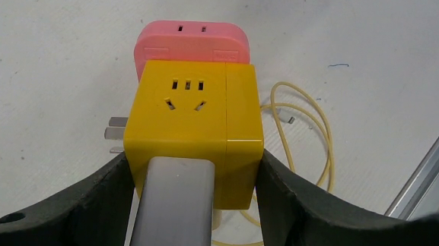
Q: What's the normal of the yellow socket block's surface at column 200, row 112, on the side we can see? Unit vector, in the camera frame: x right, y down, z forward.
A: x=0.04, y=-0.65, z=-0.76
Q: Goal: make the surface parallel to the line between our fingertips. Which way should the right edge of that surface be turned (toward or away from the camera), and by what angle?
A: 0°
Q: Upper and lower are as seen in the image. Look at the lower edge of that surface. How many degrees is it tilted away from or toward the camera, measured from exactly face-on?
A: Toward the camera by 43°
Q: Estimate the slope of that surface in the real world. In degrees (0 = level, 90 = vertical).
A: 37°
